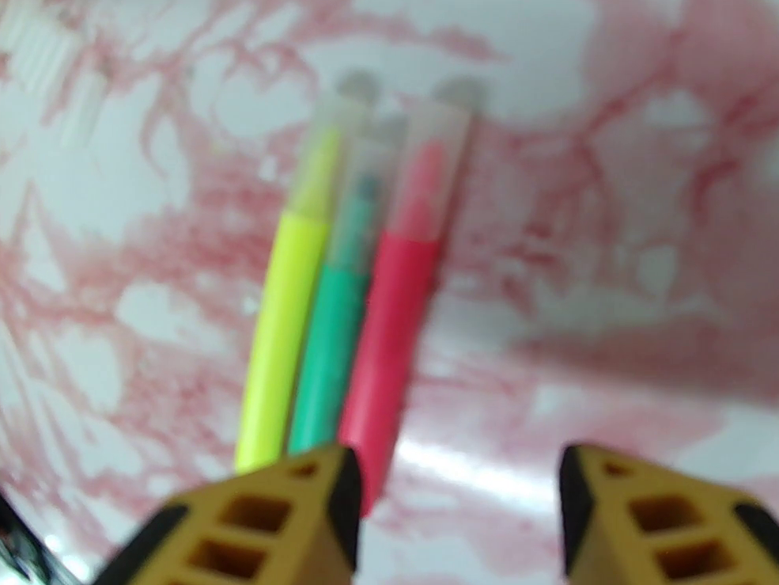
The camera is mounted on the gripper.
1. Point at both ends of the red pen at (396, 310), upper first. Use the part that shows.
(445, 103) and (354, 513)
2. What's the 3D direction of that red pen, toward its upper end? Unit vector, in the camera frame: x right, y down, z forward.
x=0.21, y=-0.96, z=-0.20
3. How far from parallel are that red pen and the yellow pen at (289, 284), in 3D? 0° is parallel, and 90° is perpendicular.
2°
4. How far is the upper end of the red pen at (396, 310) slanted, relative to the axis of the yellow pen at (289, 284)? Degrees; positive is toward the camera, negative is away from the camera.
-1
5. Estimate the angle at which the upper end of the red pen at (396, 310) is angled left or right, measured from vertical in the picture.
12° right
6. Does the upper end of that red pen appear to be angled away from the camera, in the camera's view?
no
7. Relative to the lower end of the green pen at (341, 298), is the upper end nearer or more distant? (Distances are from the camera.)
nearer
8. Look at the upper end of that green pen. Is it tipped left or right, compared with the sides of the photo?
right
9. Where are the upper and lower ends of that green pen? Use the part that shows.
(379, 137) and (311, 458)
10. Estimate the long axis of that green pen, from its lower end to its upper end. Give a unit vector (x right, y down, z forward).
x=0.23, y=-0.95, z=-0.21
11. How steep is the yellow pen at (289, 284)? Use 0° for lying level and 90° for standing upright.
2°
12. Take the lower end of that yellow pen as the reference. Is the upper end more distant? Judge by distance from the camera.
no
